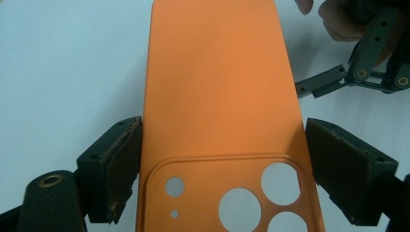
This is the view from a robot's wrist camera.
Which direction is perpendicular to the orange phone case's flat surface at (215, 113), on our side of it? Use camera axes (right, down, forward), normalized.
(0.01, -0.35, -0.94)
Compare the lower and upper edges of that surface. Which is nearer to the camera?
Lower
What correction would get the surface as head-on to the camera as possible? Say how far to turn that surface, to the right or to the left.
Turn it 4° left
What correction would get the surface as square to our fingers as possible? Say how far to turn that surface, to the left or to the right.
Turn it 1° left
